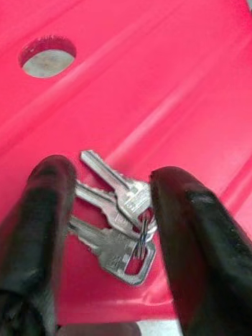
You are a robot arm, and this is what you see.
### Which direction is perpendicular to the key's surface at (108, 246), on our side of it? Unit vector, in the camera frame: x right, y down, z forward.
[0.43, -0.61, -0.67]

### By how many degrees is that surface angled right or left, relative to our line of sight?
right by 26 degrees

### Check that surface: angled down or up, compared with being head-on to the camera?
up

